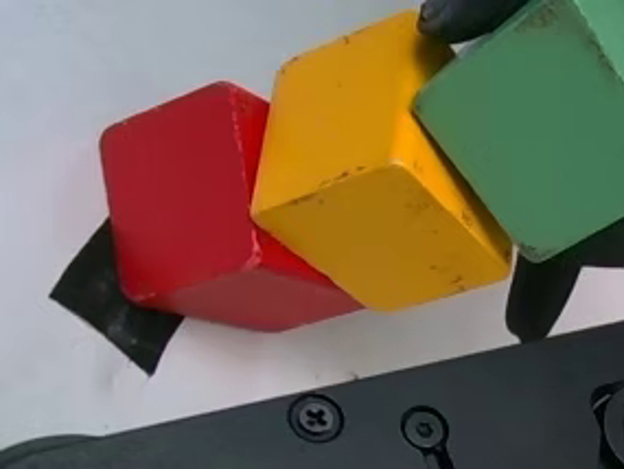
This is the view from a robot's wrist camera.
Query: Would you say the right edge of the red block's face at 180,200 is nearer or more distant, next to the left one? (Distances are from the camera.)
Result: nearer
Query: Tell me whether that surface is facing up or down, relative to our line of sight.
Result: up
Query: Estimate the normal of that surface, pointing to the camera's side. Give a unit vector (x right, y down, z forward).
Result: [-0.68, -0.19, -0.71]
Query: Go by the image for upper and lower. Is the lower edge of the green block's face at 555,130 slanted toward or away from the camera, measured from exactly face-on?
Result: away from the camera
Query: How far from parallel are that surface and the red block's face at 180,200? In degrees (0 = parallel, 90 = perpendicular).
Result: 49 degrees
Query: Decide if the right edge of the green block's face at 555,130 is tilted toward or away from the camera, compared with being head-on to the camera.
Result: toward the camera
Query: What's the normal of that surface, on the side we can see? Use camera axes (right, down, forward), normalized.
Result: [-0.34, 0.56, -0.75]
